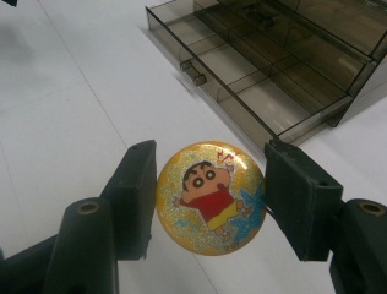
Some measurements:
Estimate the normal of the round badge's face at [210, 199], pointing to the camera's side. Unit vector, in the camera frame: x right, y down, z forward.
[-0.01, -0.18, -0.98]

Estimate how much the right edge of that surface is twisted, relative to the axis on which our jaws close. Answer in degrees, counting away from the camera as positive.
-2

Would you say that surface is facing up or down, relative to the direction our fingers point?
Up.

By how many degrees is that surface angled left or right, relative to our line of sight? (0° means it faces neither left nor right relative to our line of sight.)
3° right.

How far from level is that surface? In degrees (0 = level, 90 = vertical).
24°.

